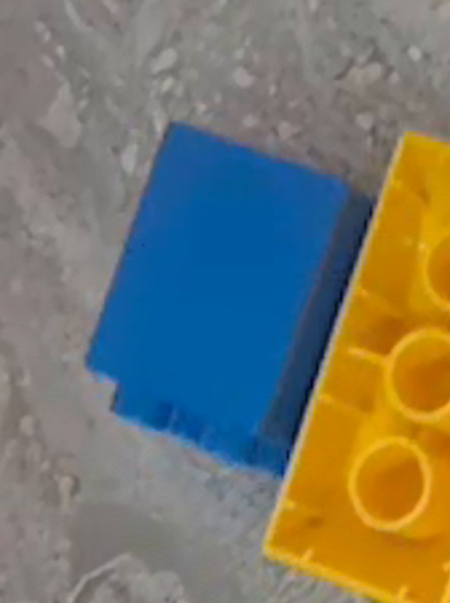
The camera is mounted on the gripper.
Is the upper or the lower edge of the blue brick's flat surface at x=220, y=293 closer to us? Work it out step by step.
Normal (right, down, forward): [-0.43, -0.23, -0.87]
Result: the lower edge
